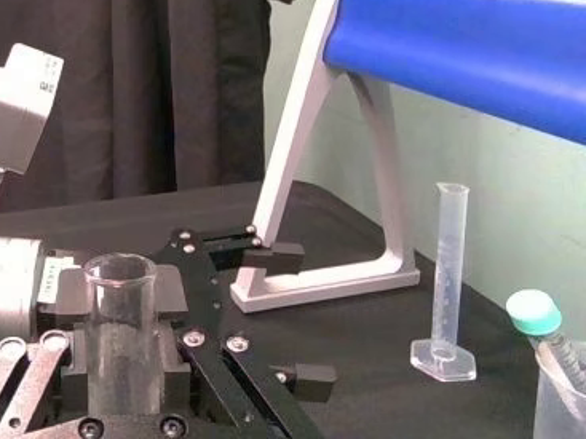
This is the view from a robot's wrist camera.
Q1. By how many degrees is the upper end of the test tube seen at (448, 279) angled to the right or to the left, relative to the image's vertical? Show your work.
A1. Ends: upper (454, 183); lower (441, 381)
Result: 4 deg right

